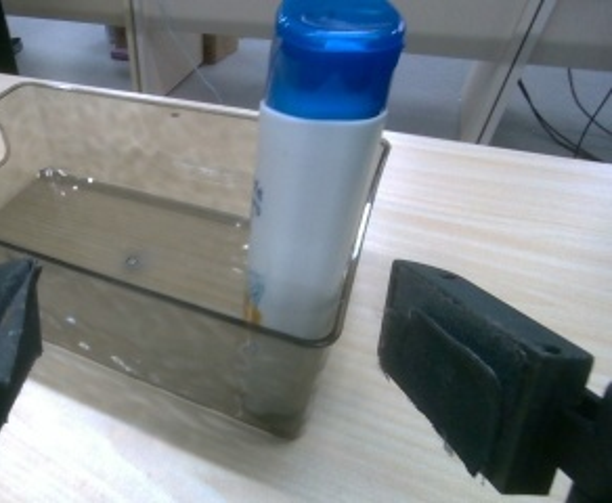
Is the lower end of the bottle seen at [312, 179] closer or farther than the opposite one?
Farther
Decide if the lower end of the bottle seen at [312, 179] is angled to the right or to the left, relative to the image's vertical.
Left
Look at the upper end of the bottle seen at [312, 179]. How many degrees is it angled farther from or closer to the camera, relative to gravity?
3 deg farther
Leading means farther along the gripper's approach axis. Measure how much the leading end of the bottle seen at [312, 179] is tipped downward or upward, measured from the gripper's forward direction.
68 deg down
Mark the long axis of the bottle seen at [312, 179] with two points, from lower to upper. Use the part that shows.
[287, 335] and [339, 1]
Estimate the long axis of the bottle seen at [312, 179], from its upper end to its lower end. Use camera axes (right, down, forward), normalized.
[-0.12, 0.77, 0.63]
